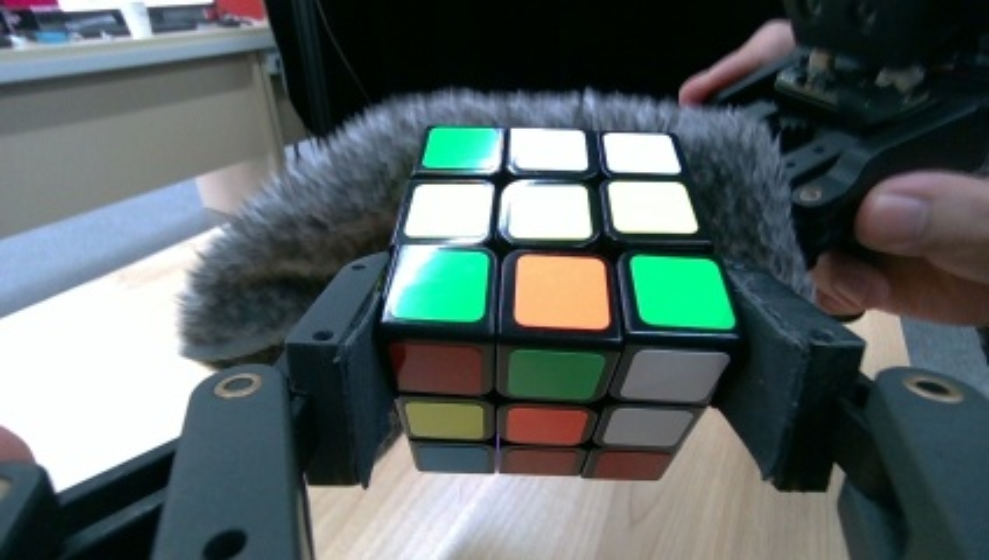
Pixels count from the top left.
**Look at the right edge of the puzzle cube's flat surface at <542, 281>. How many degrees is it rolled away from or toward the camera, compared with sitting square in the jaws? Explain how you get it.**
Normal (right, down, forward): (-0.02, -0.58, -0.82)
Line between the fingertips: (1.00, 0.00, 0.00)
Result: 1° toward the camera

